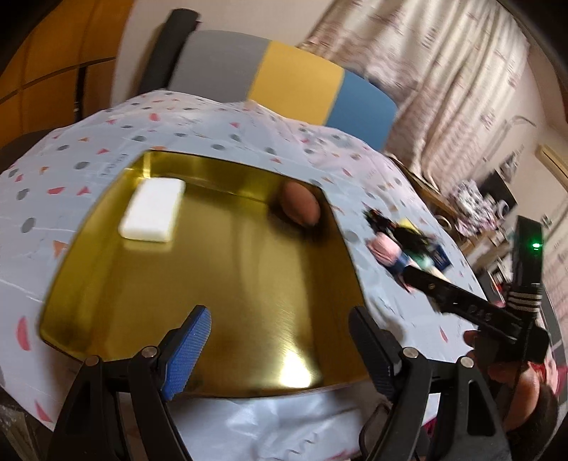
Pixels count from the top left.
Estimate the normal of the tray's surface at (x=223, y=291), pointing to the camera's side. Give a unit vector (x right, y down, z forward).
[0.36, -0.69, -0.63]
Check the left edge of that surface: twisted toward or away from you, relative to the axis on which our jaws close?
Toward me
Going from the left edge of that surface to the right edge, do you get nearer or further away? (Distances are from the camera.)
Further away
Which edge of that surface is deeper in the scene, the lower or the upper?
The upper edge
